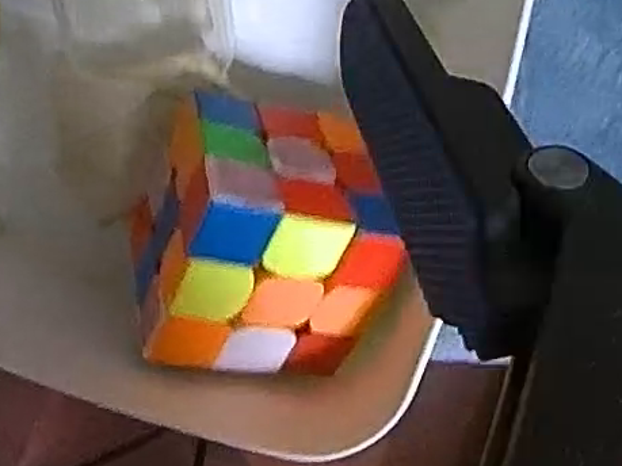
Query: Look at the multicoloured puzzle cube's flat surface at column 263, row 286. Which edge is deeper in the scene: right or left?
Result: The right edge
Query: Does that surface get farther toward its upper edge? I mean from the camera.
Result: No
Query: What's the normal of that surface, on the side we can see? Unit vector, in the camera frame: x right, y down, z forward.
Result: [0.19, 0.64, -0.75]
